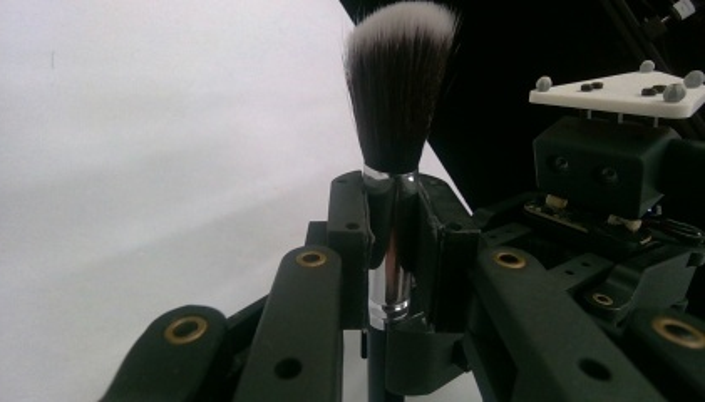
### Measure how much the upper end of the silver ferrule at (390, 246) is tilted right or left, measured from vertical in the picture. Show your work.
Ends: upper (392, 166); lower (389, 329)
Result: Right by 1°.

